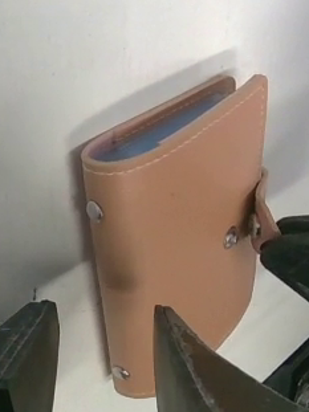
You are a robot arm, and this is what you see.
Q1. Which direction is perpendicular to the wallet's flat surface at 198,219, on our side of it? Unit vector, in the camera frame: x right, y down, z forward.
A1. (0.74, 0.35, -0.57)

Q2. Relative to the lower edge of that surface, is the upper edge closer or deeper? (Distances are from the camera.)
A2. closer

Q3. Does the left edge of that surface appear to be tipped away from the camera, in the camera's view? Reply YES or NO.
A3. NO

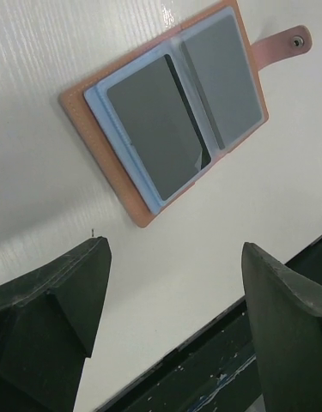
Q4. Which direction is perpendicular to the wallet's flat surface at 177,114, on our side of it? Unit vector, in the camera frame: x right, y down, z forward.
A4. (0.56, 0.19, -0.81)

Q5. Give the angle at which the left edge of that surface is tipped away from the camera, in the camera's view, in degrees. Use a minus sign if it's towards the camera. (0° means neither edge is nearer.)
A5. -37

